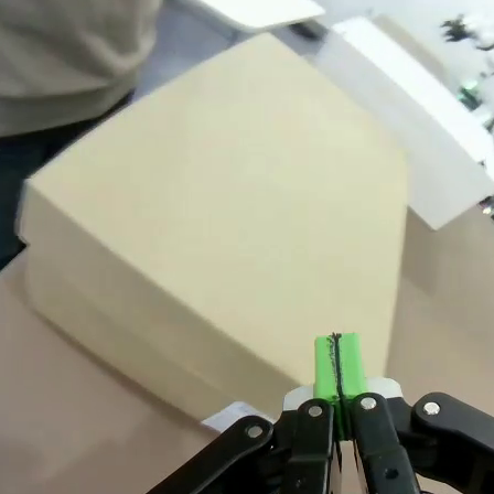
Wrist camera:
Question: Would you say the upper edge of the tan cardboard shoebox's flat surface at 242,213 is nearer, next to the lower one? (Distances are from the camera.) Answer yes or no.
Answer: No.

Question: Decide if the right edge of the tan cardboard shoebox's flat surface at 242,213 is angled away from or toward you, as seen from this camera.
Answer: Away from me.

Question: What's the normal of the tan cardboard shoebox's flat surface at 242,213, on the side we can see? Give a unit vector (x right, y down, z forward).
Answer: (0.49, -0.52, -0.70)

